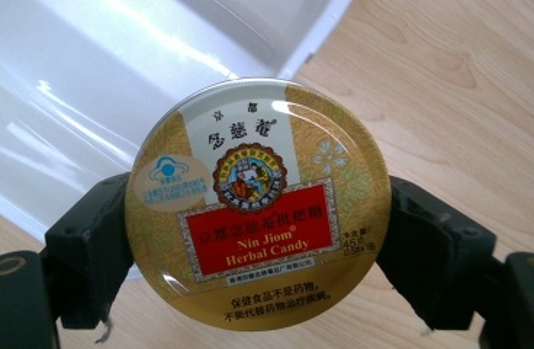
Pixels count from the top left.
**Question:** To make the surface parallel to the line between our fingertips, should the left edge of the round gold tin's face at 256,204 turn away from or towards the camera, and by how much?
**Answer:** Turn it away from the camera by 2°

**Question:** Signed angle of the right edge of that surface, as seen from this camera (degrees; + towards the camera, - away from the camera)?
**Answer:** -8

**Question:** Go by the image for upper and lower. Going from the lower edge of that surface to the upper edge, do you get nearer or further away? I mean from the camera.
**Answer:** Nearer

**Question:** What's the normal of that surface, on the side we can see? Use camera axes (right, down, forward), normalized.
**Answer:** (0.17, 0.25, -0.95)

